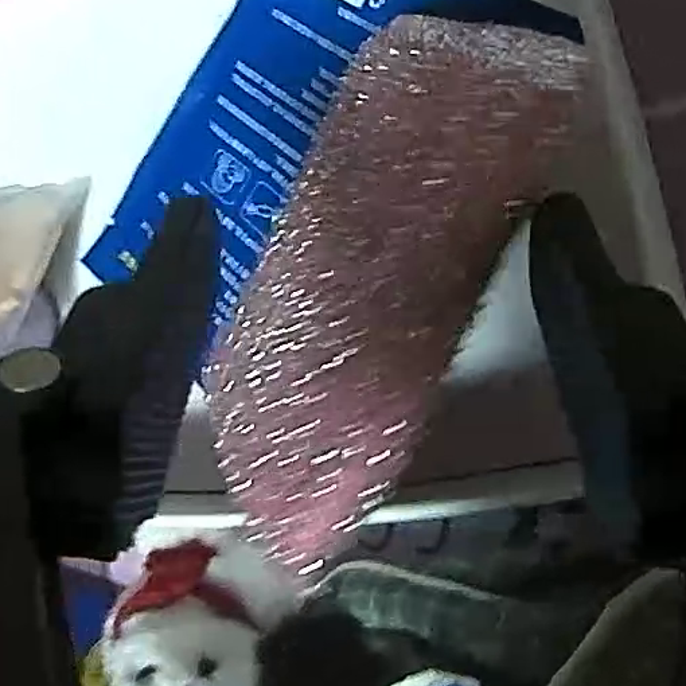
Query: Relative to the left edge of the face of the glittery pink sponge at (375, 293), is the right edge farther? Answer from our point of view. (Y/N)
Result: N
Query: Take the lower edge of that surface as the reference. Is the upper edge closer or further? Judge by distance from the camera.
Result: further
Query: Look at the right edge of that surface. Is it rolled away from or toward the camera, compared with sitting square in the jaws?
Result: toward
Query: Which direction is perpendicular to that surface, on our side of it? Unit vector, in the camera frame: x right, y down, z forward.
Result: x=-0.45, y=-0.13, z=-0.88
